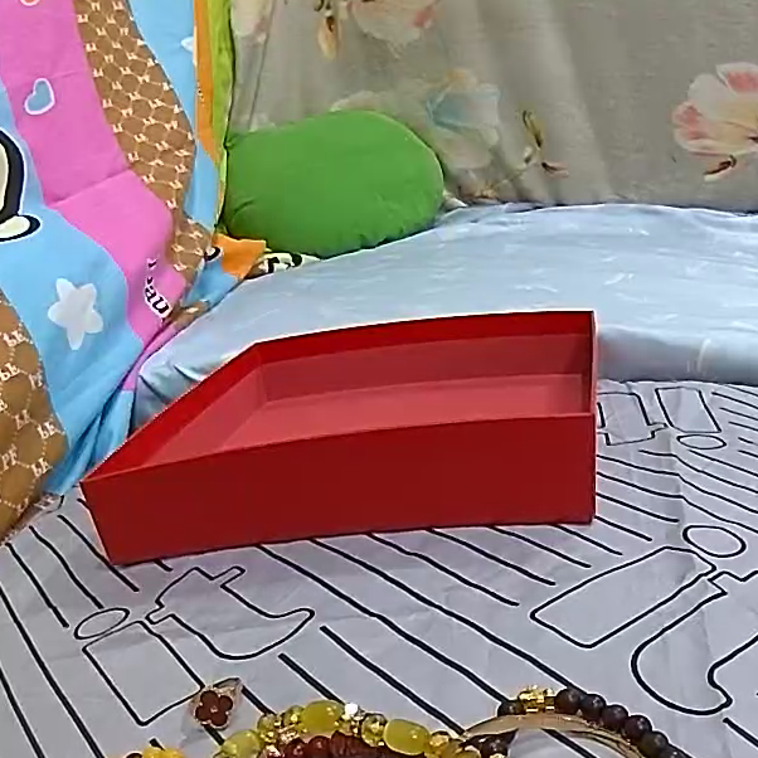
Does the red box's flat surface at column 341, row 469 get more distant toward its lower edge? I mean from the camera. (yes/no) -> yes
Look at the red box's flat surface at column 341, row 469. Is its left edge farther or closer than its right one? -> farther
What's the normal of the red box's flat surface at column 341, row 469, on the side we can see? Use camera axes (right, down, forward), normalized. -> [-0.21, 0.30, -0.93]
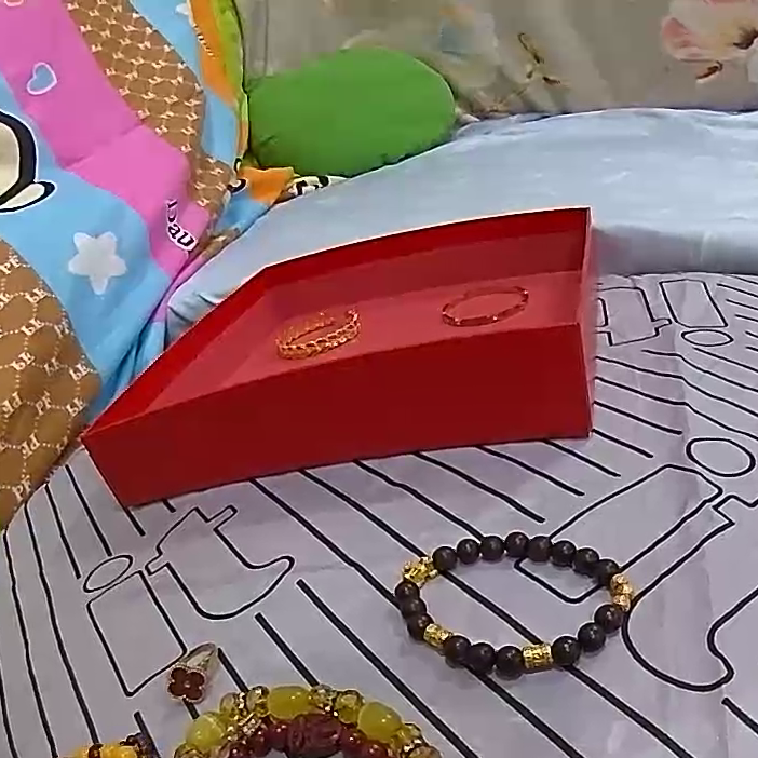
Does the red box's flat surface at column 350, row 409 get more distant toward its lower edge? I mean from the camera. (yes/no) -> yes
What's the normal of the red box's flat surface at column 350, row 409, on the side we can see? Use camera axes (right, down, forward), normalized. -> [-0.24, 0.48, -0.84]
